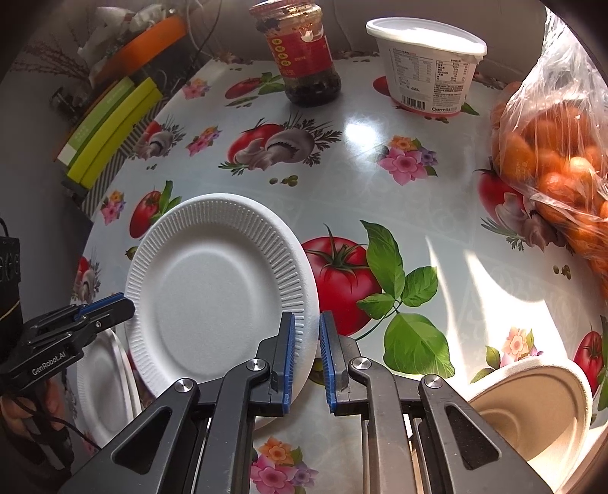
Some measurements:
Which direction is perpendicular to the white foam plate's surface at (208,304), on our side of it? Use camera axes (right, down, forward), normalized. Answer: x=-0.23, y=-0.31, z=-0.92
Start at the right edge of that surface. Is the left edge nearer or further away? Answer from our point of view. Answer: further away
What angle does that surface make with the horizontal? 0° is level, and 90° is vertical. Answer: 6 degrees
